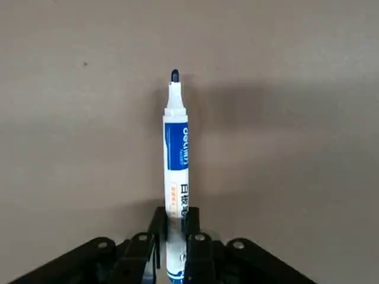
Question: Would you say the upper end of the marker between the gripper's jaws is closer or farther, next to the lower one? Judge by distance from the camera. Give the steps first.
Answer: Ends: upper 175,69; lower 176,283
Axis, lower to upper (right, down, forward): [0.00, -0.99, -0.13]
Result: closer

